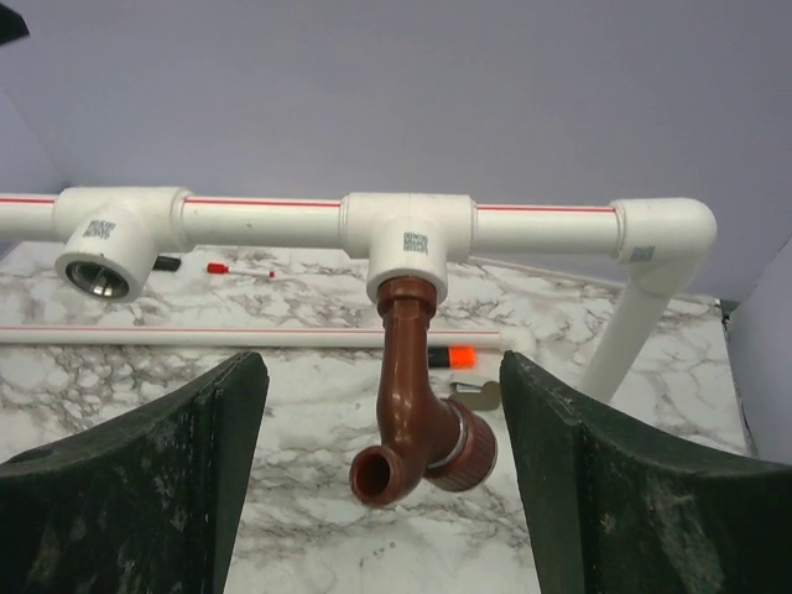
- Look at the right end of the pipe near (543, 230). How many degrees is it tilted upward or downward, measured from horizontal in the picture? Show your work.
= Ends: right (619, 230); left (472, 229)
Result: 0°
